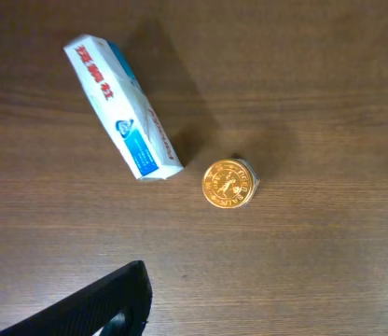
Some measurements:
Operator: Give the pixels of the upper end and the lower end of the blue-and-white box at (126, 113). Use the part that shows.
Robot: (85, 35) and (162, 179)
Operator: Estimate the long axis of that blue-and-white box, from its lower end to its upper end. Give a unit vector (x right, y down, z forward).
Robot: x=-0.45, y=-0.88, z=0.15
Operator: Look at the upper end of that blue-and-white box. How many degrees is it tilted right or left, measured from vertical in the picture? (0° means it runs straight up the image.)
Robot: Left by 28°
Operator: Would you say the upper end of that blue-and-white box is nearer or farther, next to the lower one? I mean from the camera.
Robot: Farther
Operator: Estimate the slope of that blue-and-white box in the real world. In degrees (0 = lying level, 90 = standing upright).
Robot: 1°
